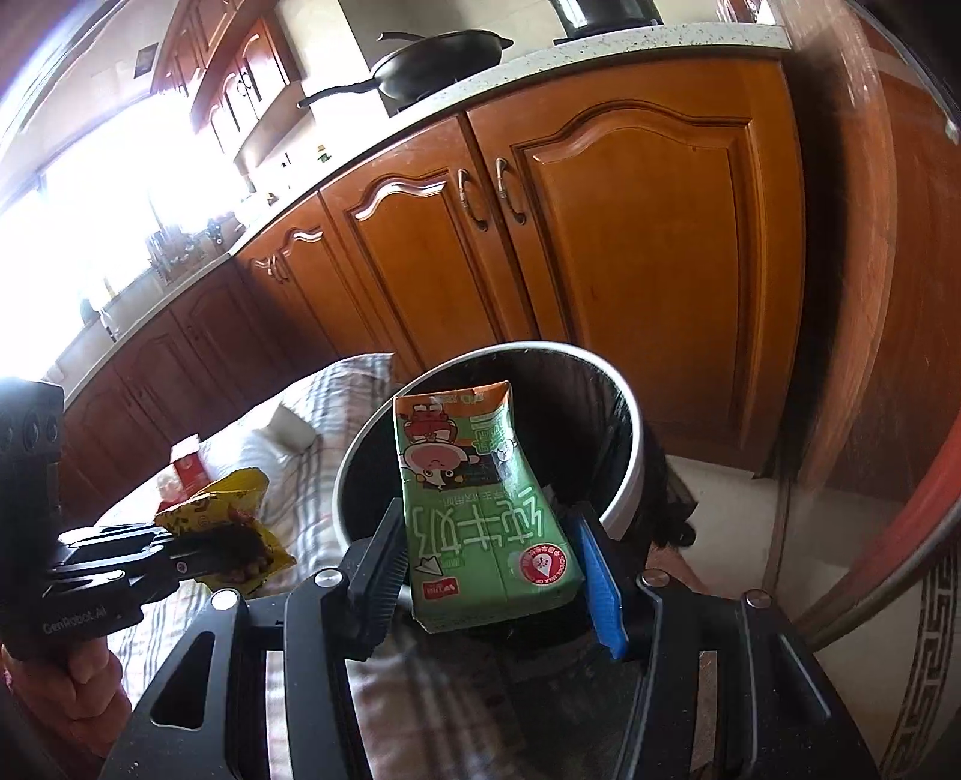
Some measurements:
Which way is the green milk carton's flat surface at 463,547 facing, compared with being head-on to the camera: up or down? up
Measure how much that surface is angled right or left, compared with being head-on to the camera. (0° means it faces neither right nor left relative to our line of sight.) left by 6 degrees
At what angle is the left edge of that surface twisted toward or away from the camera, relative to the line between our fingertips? away from the camera by 3 degrees
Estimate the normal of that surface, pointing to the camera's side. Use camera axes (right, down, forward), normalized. x=-0.06, y=-0.74, z=-0.67
